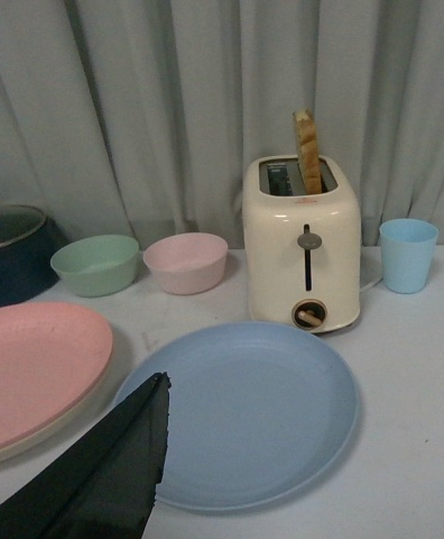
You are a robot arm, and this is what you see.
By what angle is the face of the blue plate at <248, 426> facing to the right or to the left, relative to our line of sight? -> left by 7 deg
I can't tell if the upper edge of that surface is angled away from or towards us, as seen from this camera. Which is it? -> away
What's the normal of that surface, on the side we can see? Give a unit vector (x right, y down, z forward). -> [-0.11, -0.87, -0.48]
